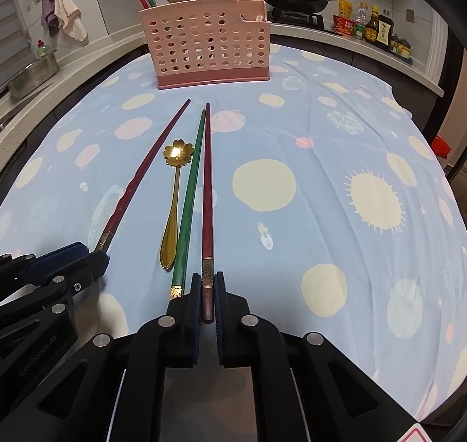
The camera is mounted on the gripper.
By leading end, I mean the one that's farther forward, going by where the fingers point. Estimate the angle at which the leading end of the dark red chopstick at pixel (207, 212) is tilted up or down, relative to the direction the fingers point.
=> Up by 46 deg
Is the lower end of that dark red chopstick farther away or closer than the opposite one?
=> Closer
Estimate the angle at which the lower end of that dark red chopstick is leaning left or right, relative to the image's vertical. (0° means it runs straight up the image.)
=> 0 deg
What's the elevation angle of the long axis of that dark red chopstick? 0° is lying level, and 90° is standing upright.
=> 1 deg
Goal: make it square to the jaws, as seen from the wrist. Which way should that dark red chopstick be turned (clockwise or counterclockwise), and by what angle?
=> 0 deg
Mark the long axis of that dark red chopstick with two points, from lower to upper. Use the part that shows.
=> (207, 323) and (208, 102)
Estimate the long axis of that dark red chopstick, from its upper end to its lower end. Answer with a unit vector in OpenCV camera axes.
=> (0.06, 0.85, -0.52)
